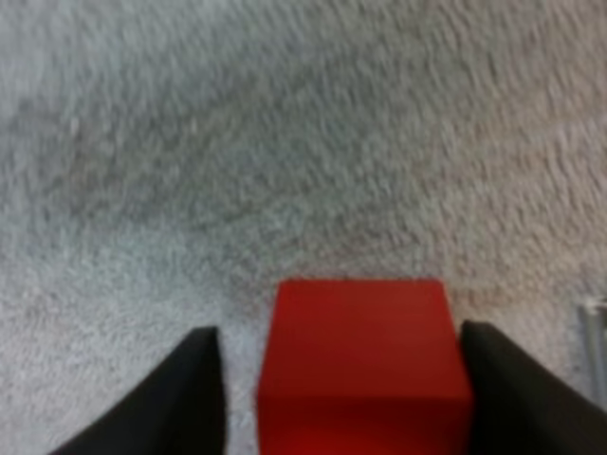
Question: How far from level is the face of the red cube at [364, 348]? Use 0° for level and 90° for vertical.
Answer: 90°

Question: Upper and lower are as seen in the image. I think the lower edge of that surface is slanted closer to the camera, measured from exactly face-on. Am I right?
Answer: yes

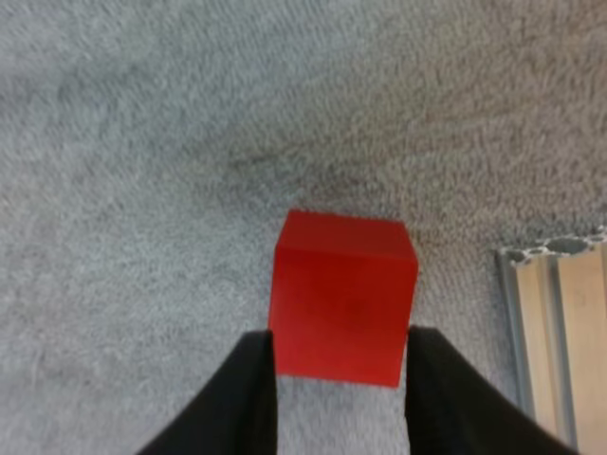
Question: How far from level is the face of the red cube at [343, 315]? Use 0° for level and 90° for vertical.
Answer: 2°

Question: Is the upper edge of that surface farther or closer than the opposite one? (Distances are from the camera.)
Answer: closer

